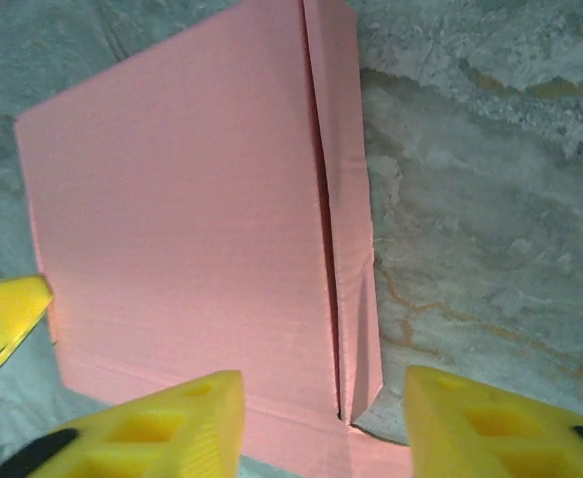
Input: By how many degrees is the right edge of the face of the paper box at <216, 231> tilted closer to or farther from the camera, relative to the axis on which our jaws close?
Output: Closer to the camera by 33°.
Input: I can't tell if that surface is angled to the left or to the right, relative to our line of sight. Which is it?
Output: To the left.
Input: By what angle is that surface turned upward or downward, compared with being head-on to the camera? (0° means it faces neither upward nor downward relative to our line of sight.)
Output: Downward by 11°.
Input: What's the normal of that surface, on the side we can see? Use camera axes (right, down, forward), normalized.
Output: x=-0.60, y=0.15, z=-0.79
